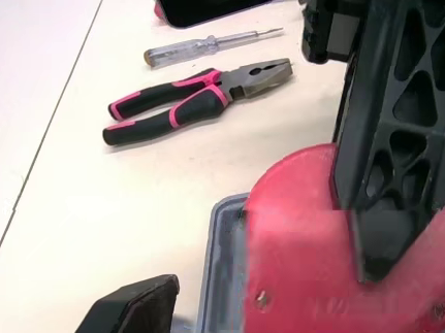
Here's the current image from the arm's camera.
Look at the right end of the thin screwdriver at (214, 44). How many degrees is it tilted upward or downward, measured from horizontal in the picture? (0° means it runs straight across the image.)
12° up
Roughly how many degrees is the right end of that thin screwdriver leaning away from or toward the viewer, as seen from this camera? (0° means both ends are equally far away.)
14° toward
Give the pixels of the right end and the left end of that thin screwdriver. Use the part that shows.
(282, 30) and (145, 60)
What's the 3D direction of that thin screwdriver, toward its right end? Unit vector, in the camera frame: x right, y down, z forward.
[0.95, -0.17, -0.28]
